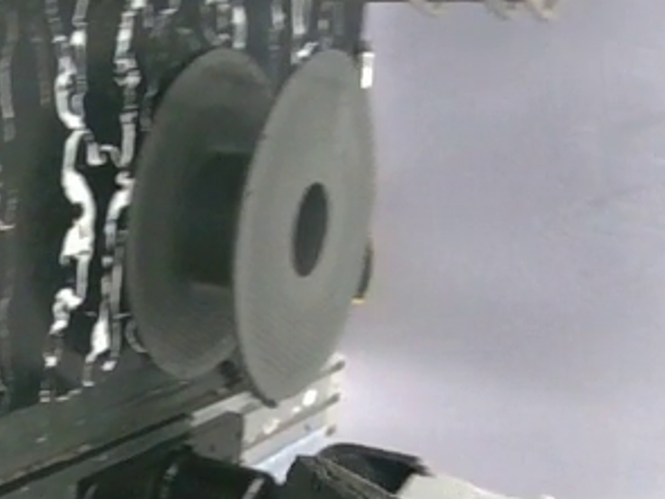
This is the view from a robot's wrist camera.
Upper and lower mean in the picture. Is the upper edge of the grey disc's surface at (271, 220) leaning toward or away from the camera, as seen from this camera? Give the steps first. Normal (right, down, forward): (0.94, 0.13, -0.33)
Result: Toward.
